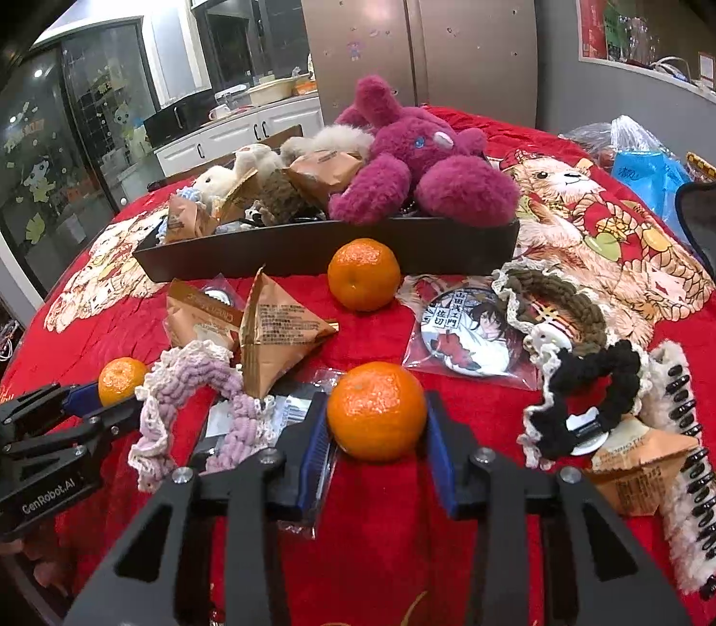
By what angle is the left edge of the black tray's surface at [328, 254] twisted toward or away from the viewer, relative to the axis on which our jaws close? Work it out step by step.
Normal (right, down, forward): (-0.19, 0.76, -0.63)
Line between the fingertips: (1.00, 0.00, -0.06)
Result: away by 8°
